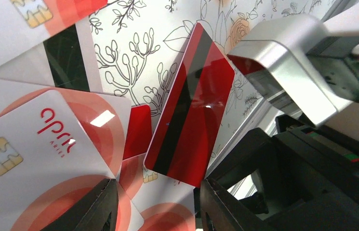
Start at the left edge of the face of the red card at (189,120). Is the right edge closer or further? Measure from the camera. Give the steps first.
Normal (right, down, forward): (0.66, 0.14, -0.74)
Result: Further.
